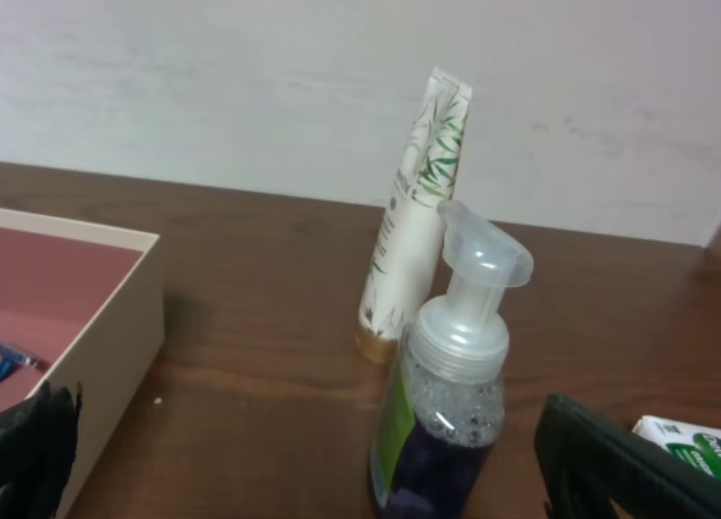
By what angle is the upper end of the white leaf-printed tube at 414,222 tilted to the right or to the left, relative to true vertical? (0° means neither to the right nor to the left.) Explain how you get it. Ends: upper 456,72; lower 374,361
Axis, lower to upper (right, down, forward): (0.21, -0.87, -0.44)
Up: (0.17, -0.85, -0.50)
Result: 1 deg to the right
